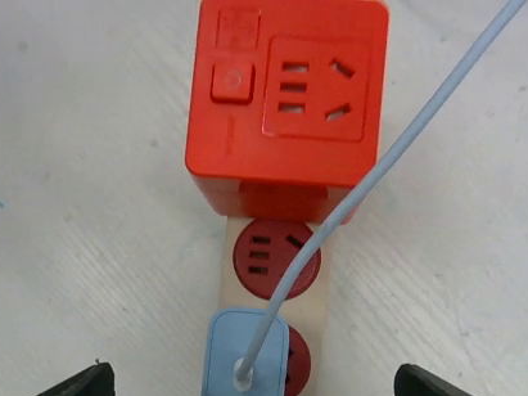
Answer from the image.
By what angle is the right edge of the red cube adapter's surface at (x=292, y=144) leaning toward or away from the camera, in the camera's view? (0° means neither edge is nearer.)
0 degrees.
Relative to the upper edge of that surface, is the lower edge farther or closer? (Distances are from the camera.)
Closer.
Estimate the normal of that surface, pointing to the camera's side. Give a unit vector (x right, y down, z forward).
(-0.04, -0.22, -0.97)
